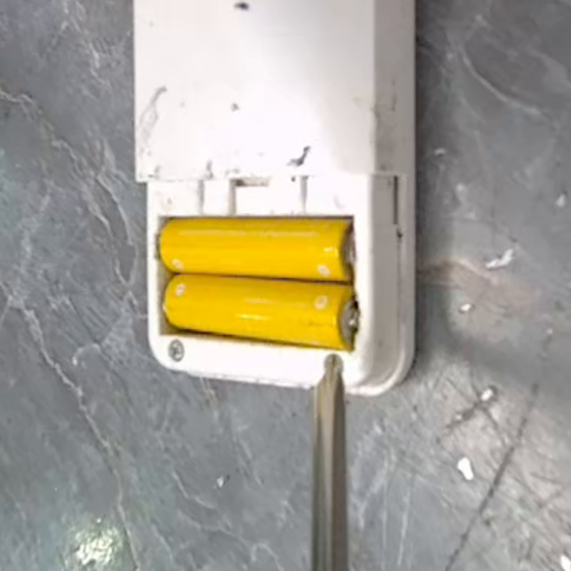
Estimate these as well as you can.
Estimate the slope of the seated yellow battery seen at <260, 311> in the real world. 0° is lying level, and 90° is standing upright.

0 degrees

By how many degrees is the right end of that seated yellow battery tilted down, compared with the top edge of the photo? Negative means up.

7

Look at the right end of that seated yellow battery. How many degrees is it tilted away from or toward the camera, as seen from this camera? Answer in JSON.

{"direction": "toward", "degrees": 38}

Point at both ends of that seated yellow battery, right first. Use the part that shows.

<358, 322> and <162, 299>

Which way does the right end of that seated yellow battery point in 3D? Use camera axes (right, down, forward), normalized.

[0.81, 0.08, -0.59]

